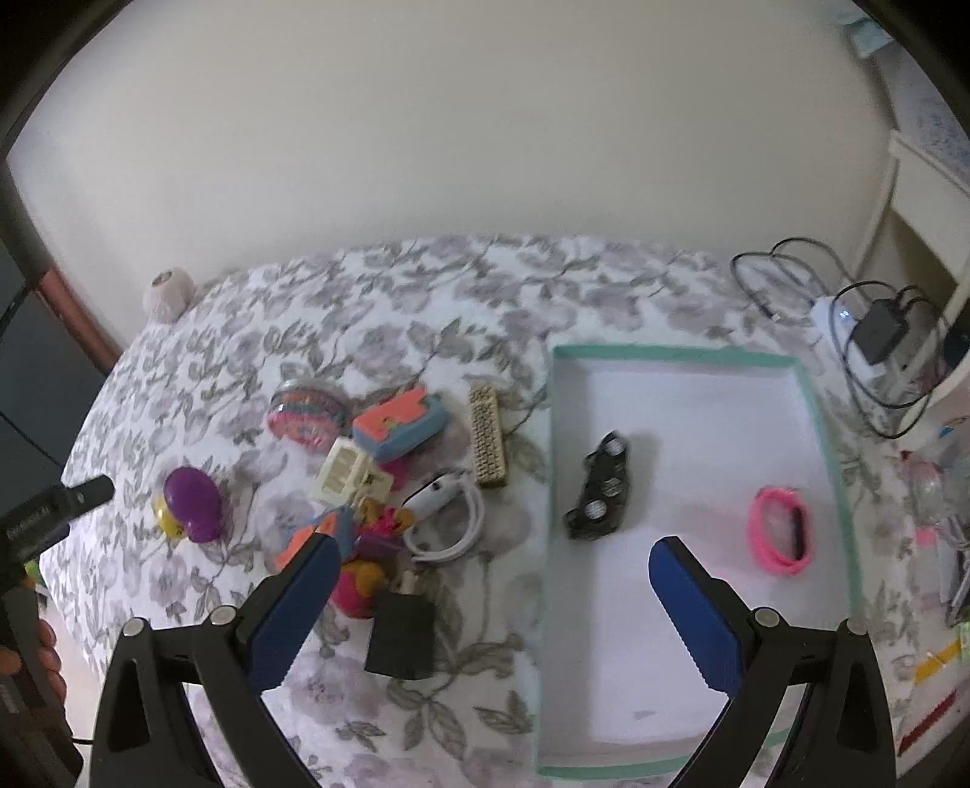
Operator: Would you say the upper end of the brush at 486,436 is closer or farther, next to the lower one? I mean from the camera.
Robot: farther
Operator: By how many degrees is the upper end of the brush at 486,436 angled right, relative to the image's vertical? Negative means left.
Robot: -6
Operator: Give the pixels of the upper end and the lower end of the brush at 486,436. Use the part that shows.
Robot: 481,385 and 492,488
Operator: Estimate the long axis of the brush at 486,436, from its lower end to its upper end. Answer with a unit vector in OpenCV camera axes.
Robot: (-0.09, -0.79, 0.60)
